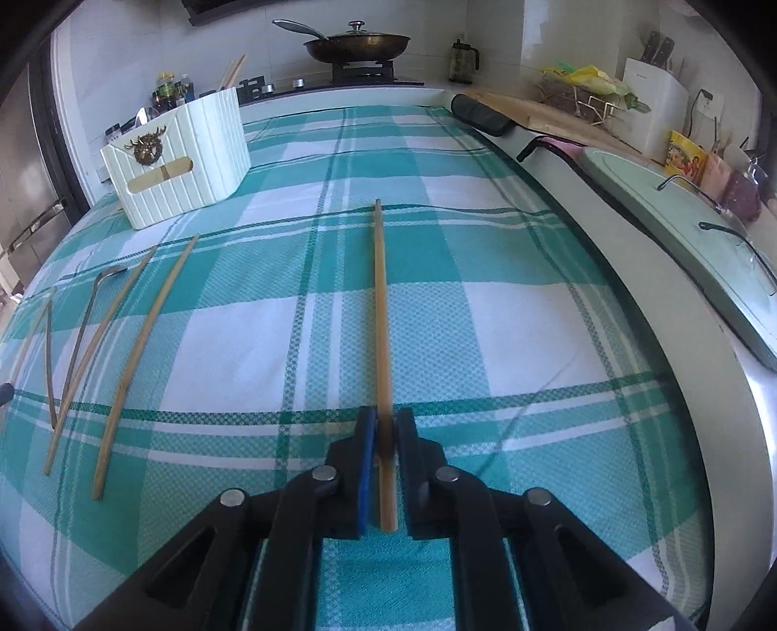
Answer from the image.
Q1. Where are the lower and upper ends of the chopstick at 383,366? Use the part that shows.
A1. 388,532 and 377,199

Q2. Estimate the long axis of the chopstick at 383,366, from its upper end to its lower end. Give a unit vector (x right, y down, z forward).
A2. [0.04, 0.75, -0.66]

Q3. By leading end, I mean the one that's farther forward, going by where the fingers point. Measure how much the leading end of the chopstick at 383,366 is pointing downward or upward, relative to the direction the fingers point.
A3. Up by 38°

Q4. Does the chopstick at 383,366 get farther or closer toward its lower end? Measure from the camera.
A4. Closer

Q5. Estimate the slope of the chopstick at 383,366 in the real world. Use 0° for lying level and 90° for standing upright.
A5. 1°

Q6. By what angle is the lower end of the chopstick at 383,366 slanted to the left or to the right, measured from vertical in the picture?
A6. Right by 2°

